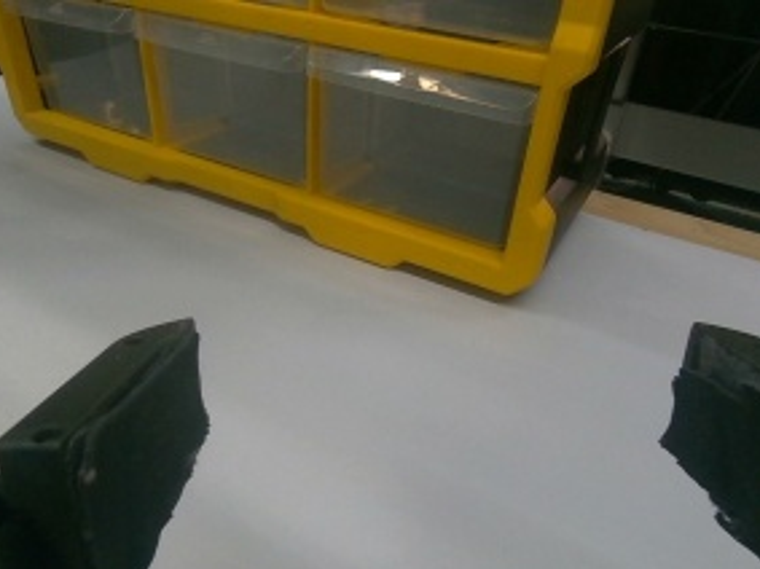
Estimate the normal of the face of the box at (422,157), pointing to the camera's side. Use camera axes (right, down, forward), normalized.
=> (-0.50, 0.45, -0.74)
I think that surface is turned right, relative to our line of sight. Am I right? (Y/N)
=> N
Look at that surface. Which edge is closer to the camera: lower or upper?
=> The upper edge.
